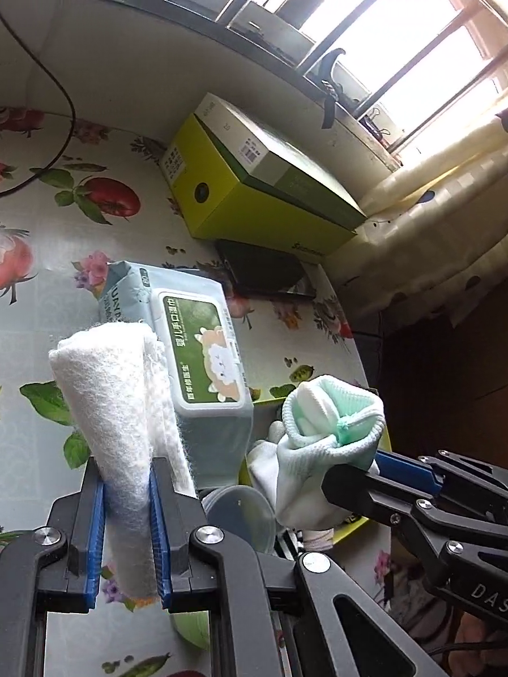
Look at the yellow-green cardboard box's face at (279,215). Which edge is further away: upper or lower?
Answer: lower
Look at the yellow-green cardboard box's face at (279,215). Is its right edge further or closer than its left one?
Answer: further
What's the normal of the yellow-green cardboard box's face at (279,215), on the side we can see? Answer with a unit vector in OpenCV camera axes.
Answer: (0.32, 0.91, -0.27)
